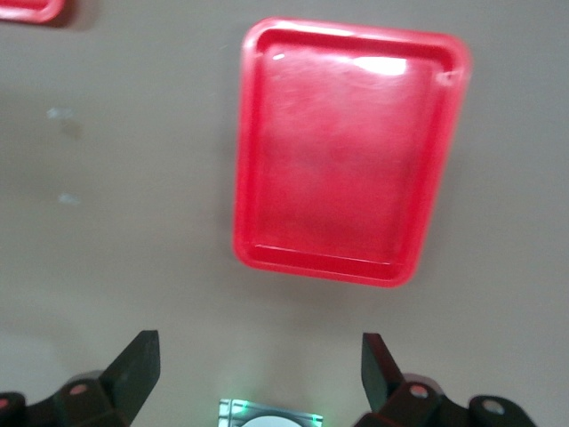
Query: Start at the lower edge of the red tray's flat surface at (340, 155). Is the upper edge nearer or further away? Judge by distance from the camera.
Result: Nearer
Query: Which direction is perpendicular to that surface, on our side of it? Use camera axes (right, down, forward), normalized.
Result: [-0.11, 0.34, -0.93]
